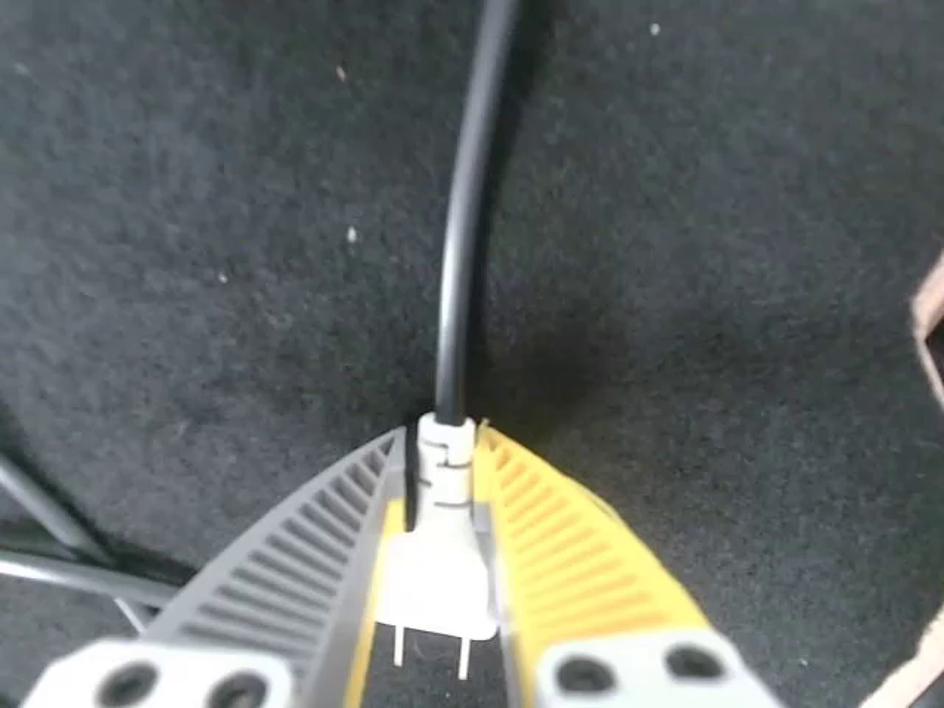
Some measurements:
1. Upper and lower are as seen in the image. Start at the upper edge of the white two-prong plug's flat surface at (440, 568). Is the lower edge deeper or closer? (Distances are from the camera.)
deeper
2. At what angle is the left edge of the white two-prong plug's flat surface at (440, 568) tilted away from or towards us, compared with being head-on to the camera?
away by 5°
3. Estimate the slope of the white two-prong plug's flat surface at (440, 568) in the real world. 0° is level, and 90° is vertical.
7°
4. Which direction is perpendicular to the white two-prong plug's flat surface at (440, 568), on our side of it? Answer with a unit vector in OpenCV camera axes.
x=-0.04, y=0.19, z=-0.98
